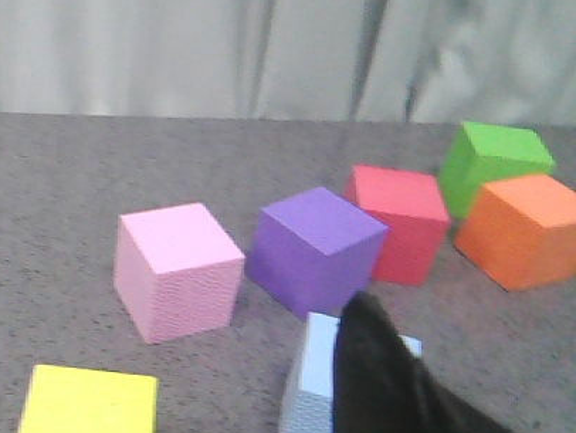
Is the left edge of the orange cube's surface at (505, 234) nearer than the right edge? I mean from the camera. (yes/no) no
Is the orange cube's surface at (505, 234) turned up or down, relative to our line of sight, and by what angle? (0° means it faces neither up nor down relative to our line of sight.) down by 12°
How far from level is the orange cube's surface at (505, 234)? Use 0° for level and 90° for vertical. 89°
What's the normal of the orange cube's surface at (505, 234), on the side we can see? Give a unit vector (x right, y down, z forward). x=-0.81, y=0.15, z=-0.56
